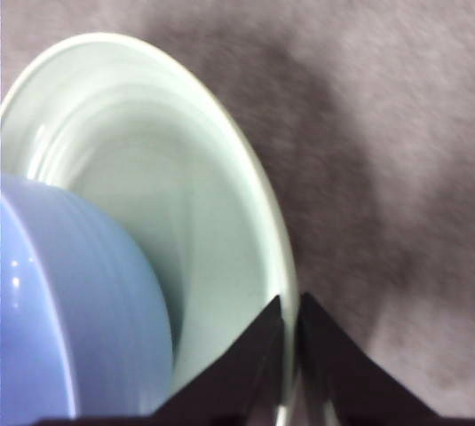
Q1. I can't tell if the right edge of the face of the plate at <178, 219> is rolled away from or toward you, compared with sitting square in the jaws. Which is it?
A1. toward me

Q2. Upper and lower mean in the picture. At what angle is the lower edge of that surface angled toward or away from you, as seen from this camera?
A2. 6 deg away from me

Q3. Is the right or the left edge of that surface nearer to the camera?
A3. the right edge

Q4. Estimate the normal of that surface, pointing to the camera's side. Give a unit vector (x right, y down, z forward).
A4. x=-0.57, y=0.07, z=-0.82

